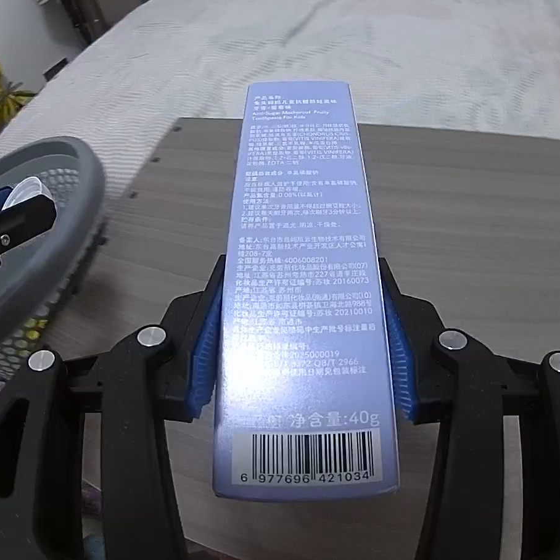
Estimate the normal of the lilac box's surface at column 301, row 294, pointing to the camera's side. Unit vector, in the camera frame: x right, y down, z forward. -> x=-0.05, y=-0.42, z=-0.90
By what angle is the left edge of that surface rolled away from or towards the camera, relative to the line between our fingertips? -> 0 deg
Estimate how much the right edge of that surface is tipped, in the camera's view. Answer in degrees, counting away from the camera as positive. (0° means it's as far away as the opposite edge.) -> 0
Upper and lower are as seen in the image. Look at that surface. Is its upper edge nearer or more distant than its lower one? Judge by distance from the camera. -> more distant
